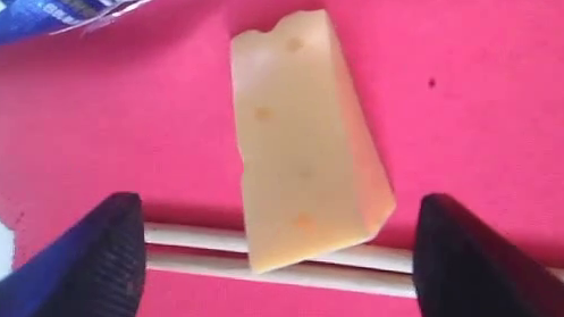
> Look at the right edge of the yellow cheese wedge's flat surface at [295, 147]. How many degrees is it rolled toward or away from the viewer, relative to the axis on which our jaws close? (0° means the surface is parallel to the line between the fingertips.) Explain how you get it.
Normal (right, down, forward): (-0.38, -0.26, -0.89)
Line between the fingertips: (1.00, 0.02, 0.03)
Result: 24° toward
